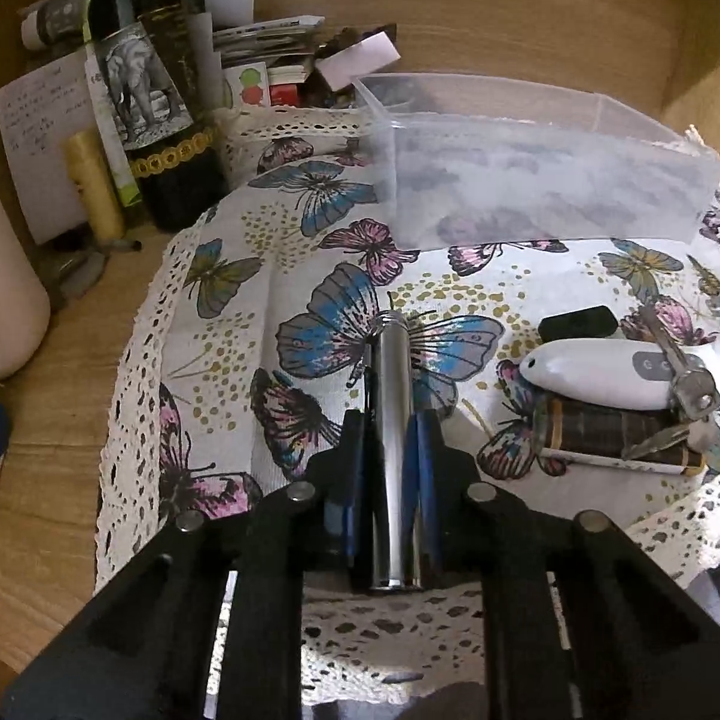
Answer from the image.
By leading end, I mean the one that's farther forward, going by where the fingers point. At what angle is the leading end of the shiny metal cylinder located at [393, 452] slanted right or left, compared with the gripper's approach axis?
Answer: 2° left
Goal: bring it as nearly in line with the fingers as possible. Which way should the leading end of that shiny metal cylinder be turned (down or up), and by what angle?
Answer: turn it 25° down
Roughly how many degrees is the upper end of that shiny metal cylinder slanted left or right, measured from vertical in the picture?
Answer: 2° left
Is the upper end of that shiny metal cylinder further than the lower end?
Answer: yes
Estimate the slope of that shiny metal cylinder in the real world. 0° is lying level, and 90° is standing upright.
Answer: 9°
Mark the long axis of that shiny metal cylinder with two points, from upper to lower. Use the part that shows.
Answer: [387, 311] and [399, 590]
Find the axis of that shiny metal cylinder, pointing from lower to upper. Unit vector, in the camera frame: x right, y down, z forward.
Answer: [0.03, -0.70, 0.71]
